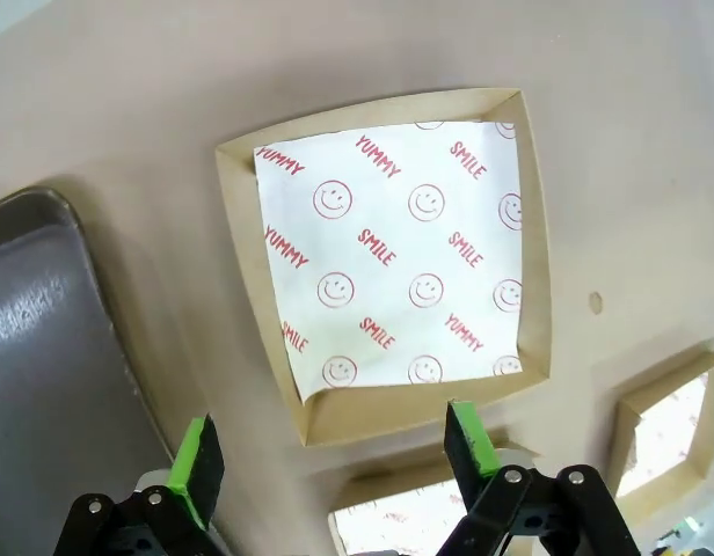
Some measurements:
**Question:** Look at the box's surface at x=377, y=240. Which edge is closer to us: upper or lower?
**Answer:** Upper

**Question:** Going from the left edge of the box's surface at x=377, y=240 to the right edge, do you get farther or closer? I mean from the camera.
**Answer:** Farther

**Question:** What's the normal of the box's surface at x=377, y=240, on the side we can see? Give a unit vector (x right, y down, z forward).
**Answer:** (0.10, 0.26, -0.96)

